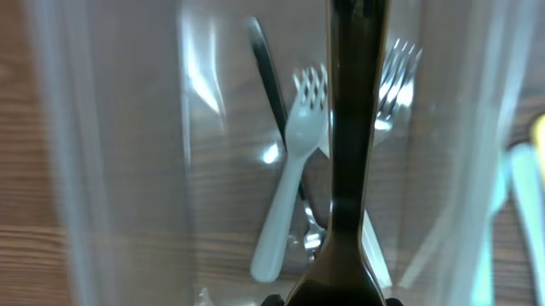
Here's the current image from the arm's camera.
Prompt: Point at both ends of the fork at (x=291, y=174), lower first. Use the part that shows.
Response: (x=261, y=282) and (x=321, y=66)

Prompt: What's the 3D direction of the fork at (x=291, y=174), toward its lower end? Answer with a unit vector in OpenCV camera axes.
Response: [-0.25, 0.95, 0.20]

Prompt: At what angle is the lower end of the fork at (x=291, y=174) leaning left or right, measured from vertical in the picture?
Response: 16 deg left

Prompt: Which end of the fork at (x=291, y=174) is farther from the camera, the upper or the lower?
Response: the lower end

